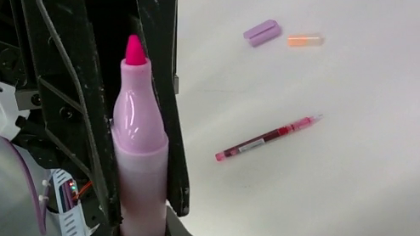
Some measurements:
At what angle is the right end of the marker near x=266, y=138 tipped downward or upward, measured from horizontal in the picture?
22 deg up
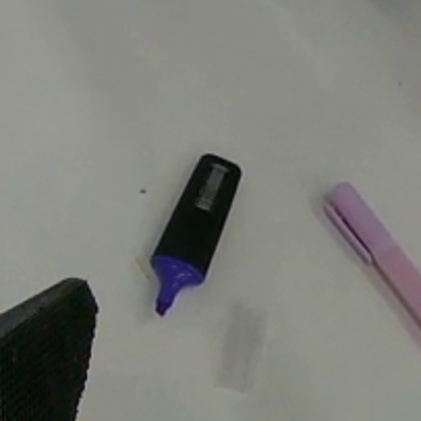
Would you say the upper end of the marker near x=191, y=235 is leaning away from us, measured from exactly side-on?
yep
